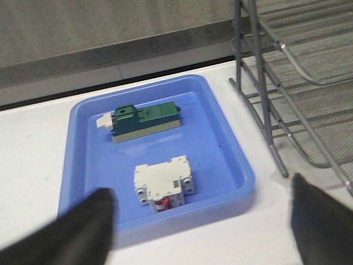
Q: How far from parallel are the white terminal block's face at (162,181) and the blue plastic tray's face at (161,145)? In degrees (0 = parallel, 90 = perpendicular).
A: 1°
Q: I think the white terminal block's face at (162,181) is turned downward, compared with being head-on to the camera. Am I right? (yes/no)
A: no
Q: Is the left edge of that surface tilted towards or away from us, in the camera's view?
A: away
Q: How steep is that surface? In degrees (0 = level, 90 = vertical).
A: 2°
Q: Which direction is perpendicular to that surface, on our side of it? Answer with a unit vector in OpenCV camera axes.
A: (-0.19, -0.76, -0.62)
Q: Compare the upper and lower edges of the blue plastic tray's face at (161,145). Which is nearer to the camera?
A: lower
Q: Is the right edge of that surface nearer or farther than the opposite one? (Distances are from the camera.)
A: nearer
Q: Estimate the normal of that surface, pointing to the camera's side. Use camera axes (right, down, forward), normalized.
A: (-0.20, -0.75, -0.63)
